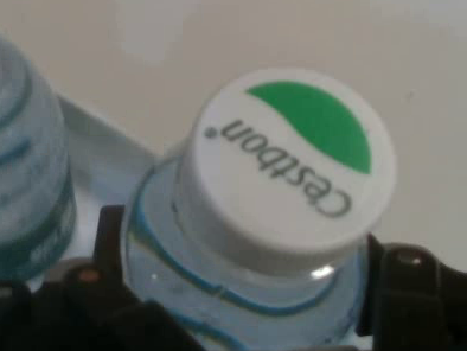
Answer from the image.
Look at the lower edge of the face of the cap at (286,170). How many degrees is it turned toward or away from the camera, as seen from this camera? Toward the camera by 27 degrees
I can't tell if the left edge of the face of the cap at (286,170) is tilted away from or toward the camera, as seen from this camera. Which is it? Toward the camera
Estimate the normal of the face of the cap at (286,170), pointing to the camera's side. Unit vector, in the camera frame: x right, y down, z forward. (0.10, -0.44, -0.89)
